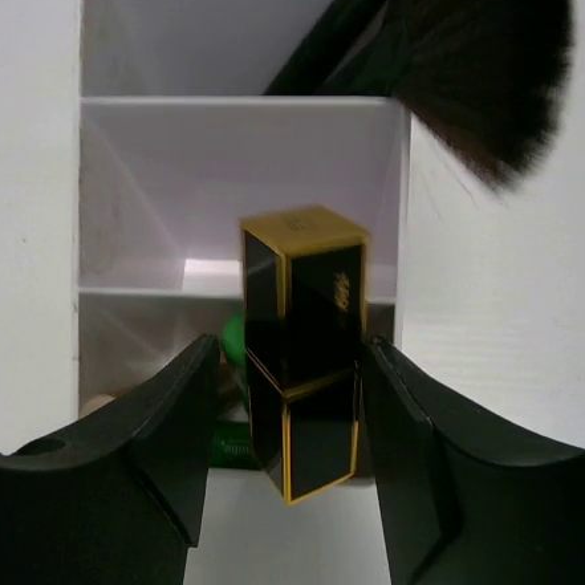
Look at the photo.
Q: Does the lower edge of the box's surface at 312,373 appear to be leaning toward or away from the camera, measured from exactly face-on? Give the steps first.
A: Normal (right, down, forward): (0.35, 0.39, -0.85)
Result: Away
